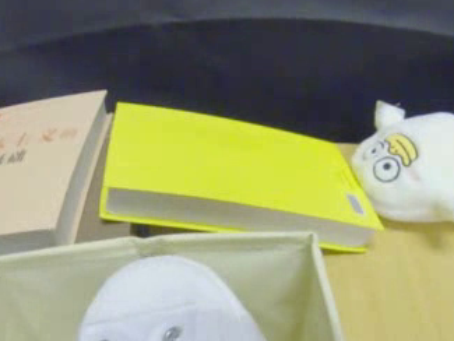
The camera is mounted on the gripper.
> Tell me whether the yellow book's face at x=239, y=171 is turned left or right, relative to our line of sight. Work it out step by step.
Normal (right, down, forward): [0.34, -0.79, -0.52]
Result: Right.
